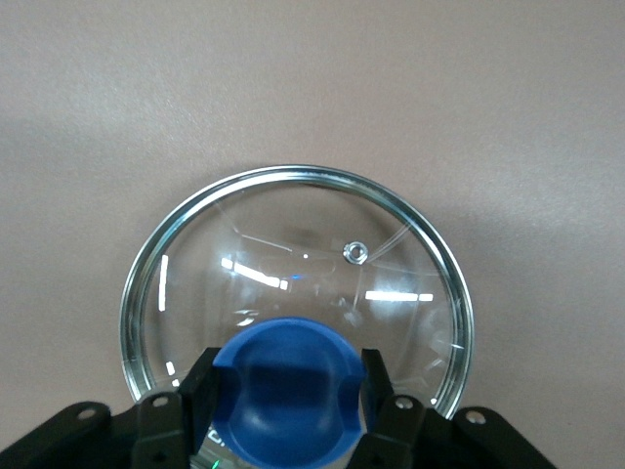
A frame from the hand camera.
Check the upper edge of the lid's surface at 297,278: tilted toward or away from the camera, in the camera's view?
Toward the camera
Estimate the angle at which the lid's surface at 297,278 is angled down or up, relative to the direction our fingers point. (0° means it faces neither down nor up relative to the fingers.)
2° down
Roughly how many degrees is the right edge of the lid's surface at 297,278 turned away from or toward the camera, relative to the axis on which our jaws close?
2° away from the camera
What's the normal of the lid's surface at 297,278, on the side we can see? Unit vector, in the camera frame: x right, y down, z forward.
(0.03, 0.11, -0.99)
